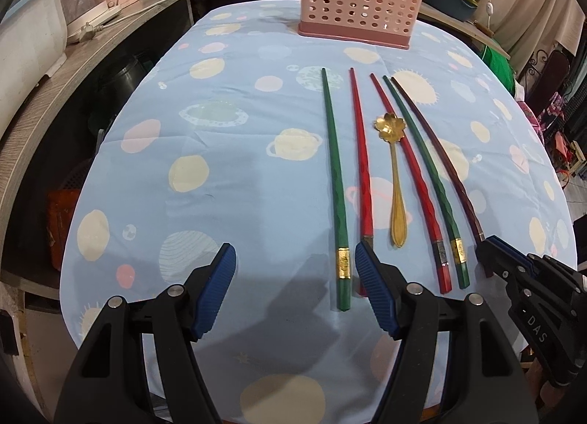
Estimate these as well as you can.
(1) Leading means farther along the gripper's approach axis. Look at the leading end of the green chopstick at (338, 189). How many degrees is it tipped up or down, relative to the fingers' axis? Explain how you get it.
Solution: Ends: upper (322, 68); lower (344, 311)
Axis, lower to upper (right, down, forward): x=0.01, y=-0.92, z=0.39
Fingers: x=-0.01, y=-0.38, z=0.93
Result: Up by 45 deg
